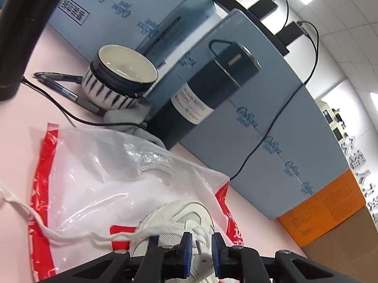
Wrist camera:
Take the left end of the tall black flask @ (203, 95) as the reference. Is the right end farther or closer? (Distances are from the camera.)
Closer.
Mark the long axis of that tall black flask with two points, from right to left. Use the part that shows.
(252, 55) and (155, 138)
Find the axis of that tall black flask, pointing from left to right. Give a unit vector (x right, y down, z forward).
[0.71, -0.61, -0.36]
